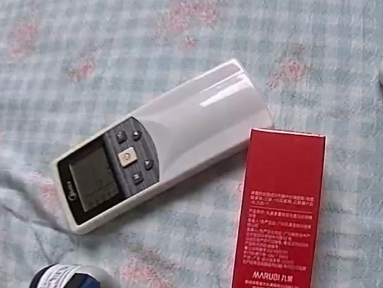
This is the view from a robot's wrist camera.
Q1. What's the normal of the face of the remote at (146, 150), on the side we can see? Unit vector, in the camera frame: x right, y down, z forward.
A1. (-0.29, -0.21, -0.93)

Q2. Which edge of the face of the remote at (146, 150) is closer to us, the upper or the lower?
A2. Lower.

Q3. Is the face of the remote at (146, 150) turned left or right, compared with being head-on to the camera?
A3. Left.

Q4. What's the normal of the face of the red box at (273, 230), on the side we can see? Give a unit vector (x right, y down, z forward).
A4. (-0.26, -0.22, -0.94)

